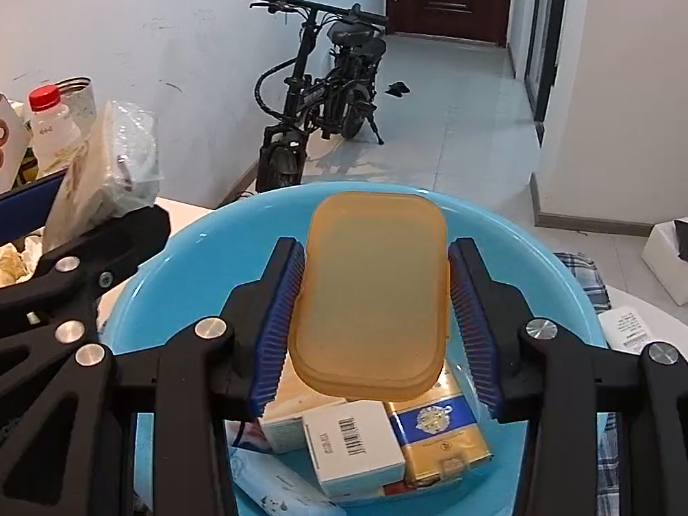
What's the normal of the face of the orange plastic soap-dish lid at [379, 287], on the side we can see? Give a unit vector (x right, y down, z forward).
x=-0.12, y=-0.35, z=-0.93
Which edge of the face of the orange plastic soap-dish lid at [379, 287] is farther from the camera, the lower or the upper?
upper
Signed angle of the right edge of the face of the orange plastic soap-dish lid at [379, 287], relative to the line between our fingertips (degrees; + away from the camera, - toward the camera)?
-3
